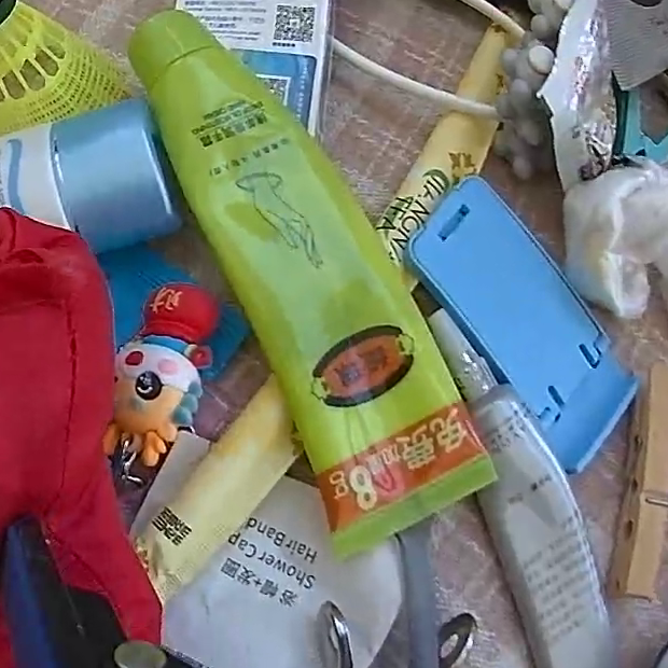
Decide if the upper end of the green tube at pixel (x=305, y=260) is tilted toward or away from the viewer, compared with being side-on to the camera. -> Away.
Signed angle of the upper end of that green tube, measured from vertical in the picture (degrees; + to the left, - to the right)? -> 27
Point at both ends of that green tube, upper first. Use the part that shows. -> (x=151, y=16) and (x=414, y=526)
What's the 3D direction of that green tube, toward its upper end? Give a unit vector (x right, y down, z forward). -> [-0.44, -0.89, 0.14]
